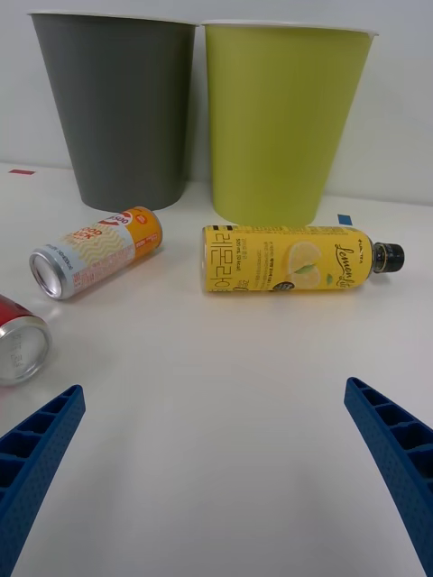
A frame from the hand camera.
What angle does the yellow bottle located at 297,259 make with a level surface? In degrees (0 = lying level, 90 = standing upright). 2 deg
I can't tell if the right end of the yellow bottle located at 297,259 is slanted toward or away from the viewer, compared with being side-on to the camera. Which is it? Away from the viewer
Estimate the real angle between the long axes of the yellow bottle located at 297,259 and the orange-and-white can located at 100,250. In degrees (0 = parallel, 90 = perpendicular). 49 deg
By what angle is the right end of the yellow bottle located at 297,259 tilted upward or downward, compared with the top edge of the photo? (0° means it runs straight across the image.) 1 deg downward
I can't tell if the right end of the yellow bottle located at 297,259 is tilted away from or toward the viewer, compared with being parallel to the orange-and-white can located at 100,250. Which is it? Toward the viewer
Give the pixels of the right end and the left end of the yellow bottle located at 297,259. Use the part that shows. 403,260 and 202,258
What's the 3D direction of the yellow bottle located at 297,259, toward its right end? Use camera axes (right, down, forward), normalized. (0.99, 0.00, 0.14)
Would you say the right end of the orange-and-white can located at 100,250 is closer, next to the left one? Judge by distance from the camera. No
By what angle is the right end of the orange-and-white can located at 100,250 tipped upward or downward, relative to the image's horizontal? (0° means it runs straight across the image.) 27 deg upward
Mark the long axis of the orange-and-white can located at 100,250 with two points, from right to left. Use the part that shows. 158,221 and 37,281
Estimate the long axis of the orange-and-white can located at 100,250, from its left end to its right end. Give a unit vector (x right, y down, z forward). (0.56, -0.46, 0.69)
